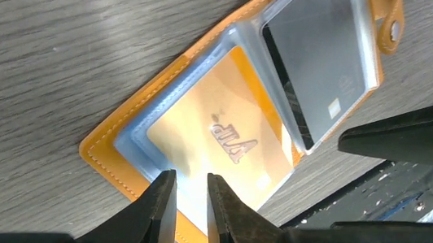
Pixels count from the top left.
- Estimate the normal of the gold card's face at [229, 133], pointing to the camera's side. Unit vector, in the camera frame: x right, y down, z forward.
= [0.54, 0.36, -0.76]
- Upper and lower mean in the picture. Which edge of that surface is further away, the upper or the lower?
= Lower
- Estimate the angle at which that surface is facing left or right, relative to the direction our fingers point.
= Right by 31°
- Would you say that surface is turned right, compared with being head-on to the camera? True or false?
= True
